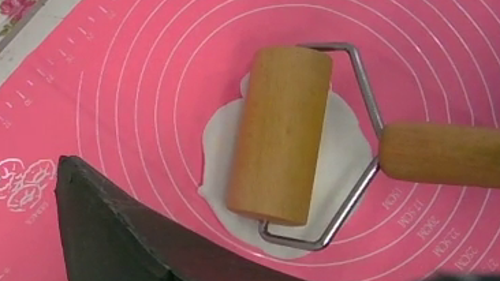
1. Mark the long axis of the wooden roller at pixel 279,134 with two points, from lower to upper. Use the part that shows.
267,222 and 292,46
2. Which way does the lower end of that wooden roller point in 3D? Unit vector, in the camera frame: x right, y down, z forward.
x=-0.14, y=0.98, z=-0.11
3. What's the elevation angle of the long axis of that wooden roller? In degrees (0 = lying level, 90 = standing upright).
2°.
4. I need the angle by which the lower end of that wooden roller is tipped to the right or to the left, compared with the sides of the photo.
Left by 8°.
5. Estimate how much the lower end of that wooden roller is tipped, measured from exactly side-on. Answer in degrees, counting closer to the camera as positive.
7
